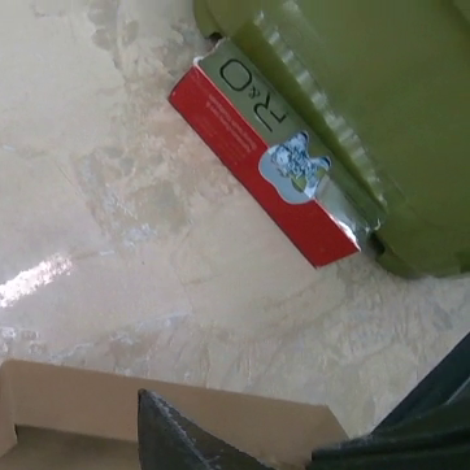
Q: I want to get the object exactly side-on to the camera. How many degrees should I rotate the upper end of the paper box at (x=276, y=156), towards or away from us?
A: Turn it away from us by 5°.
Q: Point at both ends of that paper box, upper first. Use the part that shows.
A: (x=195, y=62) and (x=357, y=251)
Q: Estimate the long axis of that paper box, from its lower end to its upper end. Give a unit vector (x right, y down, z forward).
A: [-0.64, -0.76, -0.15]
